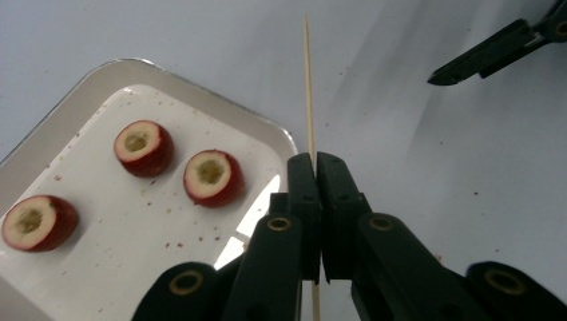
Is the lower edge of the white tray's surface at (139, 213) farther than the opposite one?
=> No
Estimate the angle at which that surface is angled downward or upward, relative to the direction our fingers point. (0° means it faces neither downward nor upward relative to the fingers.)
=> 40° upward
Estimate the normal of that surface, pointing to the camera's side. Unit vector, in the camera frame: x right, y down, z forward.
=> x=-0.06, y=-0.36, z=-0.93
